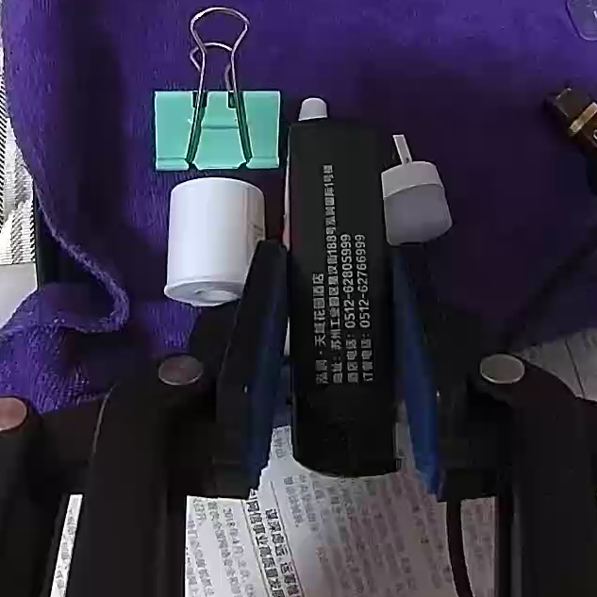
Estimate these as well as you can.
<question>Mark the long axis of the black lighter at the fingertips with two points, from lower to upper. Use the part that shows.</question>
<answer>(345, 479) and (333, 99)</answer>
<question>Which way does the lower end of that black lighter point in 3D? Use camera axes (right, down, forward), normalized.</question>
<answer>x=0.01, y=0.99, z=-0.16</answer>
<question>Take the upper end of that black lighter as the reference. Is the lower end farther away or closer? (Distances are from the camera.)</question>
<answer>closer</answer>
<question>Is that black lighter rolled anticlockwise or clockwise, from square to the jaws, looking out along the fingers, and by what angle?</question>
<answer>2° anticlockwise</answer>
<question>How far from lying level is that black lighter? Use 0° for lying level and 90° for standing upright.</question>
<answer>3°</answer>
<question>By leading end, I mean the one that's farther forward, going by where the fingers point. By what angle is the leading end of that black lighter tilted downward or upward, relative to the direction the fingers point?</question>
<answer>47° up</answer>
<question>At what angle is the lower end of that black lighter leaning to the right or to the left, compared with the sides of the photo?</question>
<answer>2° right</answer>
